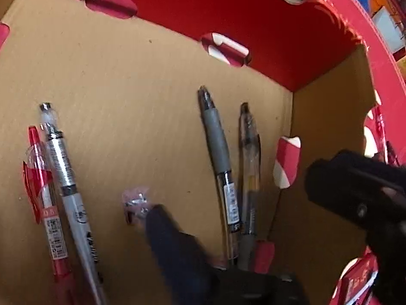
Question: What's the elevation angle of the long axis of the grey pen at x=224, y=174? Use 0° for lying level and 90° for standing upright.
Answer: 1°.

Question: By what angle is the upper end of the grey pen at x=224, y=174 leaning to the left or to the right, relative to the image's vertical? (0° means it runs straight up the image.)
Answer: 11° left.

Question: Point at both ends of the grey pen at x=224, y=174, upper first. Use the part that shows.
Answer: x=200, y=86 and x=235, y=265

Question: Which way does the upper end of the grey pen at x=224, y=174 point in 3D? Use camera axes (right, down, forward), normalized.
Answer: (-0.25, -0.97, 0.03)

